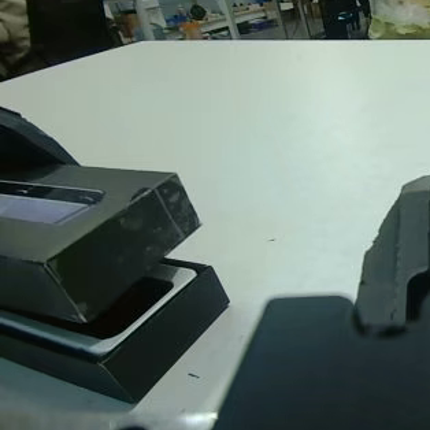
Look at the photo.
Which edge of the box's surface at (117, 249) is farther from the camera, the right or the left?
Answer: the right edge
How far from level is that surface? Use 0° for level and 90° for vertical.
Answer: 90 deg
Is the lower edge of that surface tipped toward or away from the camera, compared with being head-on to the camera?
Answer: away from the camera
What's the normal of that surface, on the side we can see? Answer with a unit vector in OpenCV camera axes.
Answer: x=0.71, y=0.10, z=-0.69
